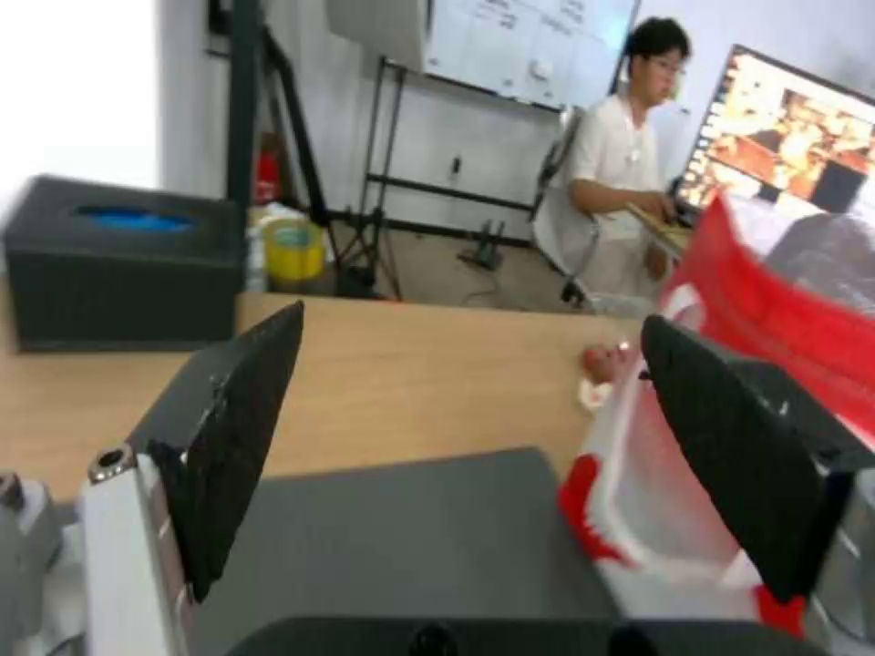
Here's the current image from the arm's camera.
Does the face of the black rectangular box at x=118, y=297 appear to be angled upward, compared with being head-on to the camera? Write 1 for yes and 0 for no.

0

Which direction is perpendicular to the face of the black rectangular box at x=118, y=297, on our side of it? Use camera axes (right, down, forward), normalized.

(0.38, 0.56, -0.74)

